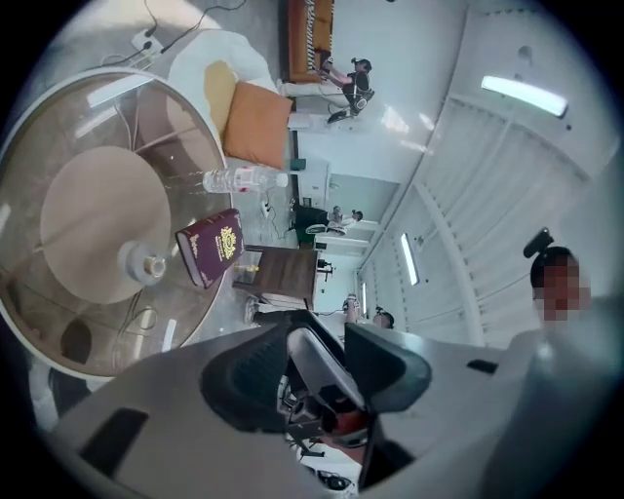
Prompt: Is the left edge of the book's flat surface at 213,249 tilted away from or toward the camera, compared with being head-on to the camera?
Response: toward the camera

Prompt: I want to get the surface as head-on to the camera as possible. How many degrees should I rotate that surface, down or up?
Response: turn it 8° up

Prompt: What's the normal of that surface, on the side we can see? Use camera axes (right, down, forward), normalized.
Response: (0.99, 0.09, -0.07)

